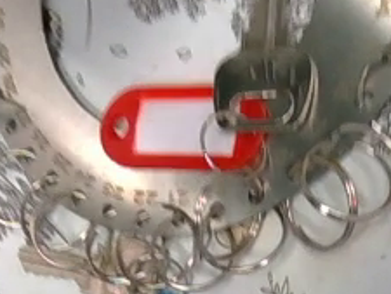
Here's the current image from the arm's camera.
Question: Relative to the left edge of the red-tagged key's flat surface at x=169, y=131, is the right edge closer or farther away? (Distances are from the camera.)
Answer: closer

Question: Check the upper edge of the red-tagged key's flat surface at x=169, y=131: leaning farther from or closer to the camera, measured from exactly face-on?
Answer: farther

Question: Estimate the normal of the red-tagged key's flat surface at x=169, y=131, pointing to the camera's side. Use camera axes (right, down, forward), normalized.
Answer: [-0.43, -0.14, -0.89]

